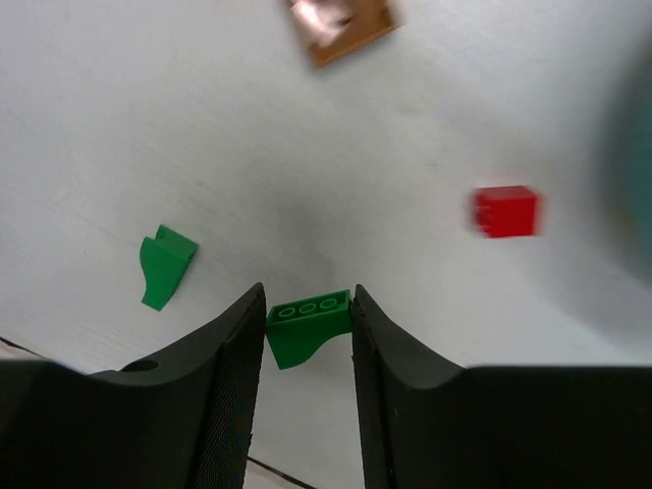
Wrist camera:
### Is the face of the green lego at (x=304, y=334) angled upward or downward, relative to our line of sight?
down

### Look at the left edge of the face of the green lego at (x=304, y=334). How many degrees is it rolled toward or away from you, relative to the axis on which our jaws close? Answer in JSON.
{"direction": "away", "degrees": 1}

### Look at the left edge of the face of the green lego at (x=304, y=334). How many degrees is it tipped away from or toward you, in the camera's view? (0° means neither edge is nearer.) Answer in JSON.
{"direction": "away", "degrees": 5}

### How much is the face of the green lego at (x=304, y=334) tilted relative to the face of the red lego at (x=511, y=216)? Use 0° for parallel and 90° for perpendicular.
3°

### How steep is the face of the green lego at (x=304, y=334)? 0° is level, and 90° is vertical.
3°

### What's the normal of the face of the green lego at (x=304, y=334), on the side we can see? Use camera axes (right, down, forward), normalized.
(-0.02, 0.36, -0.93)

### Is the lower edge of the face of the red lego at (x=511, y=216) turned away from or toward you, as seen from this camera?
away

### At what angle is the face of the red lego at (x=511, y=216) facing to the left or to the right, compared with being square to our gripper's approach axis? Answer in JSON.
{"direction": "left", "degrees": 5}

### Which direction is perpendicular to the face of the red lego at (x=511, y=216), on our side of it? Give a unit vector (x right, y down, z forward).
(-0.08, 0.37, -0.92)

